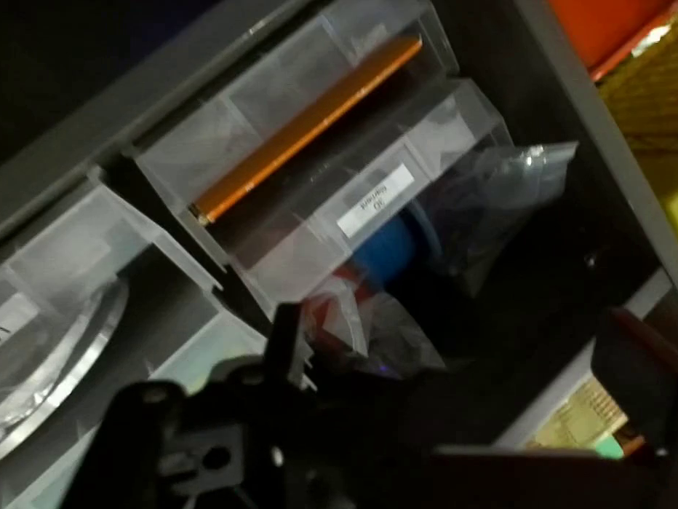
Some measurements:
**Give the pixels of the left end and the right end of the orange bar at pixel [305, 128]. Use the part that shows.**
[196, 217] and [418, 35]

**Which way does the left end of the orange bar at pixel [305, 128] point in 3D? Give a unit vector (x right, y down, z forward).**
(-0.75, 0.65, -0.12)

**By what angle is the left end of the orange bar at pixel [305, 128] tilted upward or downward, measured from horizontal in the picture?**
39° down

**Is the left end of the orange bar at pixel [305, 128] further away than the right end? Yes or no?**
no

